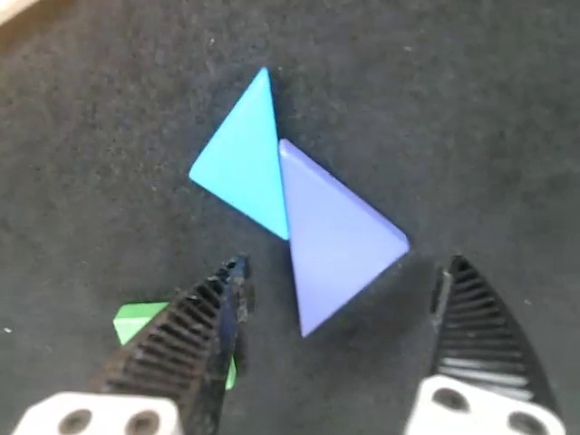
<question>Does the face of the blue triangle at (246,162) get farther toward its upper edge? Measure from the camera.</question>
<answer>no</answer>
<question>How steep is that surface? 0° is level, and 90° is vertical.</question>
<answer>2 deg</answer>
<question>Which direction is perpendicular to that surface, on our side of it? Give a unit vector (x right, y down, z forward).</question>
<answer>x=0.00, y=0.47, z=-0.88</answer>
